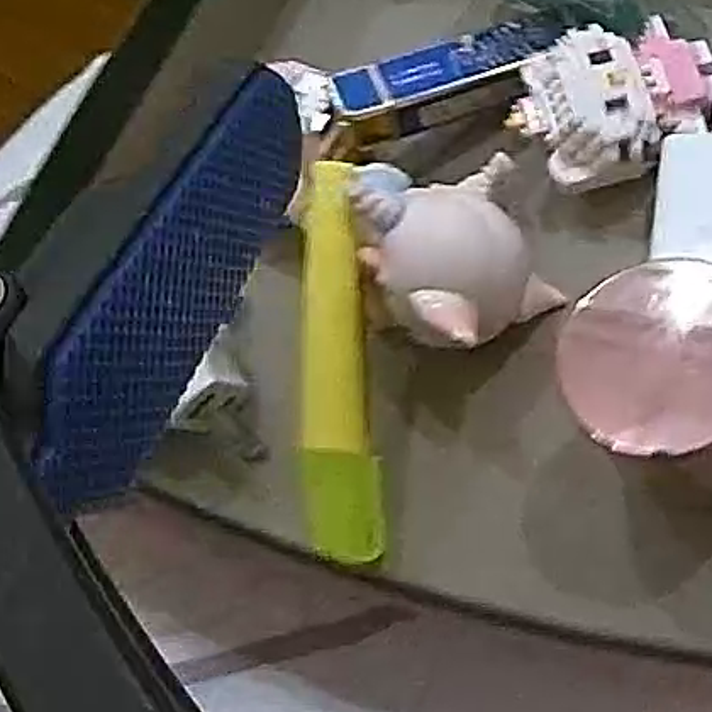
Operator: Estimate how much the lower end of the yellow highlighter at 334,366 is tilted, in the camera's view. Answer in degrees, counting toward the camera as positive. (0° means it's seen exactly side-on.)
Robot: 1
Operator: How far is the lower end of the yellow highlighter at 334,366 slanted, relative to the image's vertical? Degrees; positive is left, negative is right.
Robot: -2
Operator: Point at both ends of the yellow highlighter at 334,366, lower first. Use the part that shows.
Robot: 348,568 and 332,160
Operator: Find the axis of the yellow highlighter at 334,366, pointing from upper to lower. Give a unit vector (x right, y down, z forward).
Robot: [0.00, 1.00, -0.03]
